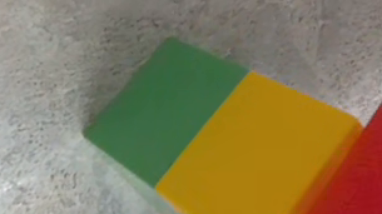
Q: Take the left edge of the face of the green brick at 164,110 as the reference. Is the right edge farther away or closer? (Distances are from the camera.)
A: Closer.
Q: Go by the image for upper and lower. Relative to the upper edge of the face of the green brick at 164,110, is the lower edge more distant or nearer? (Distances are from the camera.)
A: Nearer.
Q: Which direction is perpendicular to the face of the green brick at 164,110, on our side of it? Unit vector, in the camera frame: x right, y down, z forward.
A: (-0.56, -0.60, -0.58)
